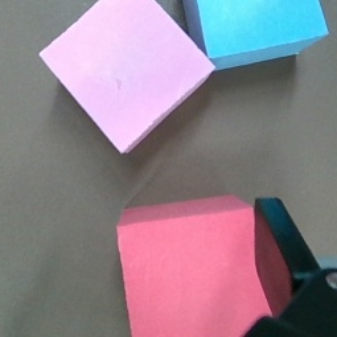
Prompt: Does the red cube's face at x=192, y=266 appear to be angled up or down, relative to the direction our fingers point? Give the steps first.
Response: Normal (right, down, forward): (0.01, 0.04, -1.00)
Fingers: (-0.07, -0.38, 0.92)
Result: Up

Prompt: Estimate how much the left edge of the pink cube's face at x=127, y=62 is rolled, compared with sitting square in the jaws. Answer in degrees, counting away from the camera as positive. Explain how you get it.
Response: Normal (right, down, forward): (0.00, 0.05, -1.00)
Line between the fingertips: (1.00, -0.02, 0.06)
Result: 3

